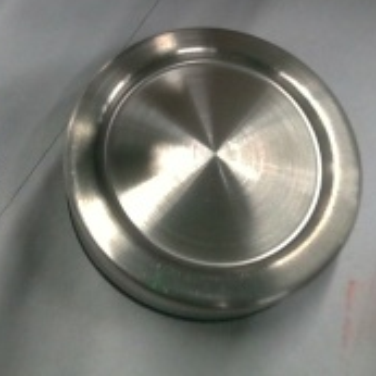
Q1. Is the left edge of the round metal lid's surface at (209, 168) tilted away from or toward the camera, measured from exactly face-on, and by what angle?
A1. Toward by 10 degrees

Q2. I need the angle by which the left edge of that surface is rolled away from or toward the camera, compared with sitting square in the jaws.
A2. Toward by 7 degrees

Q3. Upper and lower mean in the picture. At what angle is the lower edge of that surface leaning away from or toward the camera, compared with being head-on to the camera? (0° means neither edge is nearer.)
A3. Toward by 19 degrees

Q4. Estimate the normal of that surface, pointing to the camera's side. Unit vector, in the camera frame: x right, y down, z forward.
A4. [0.12, -0.29, -0.95]

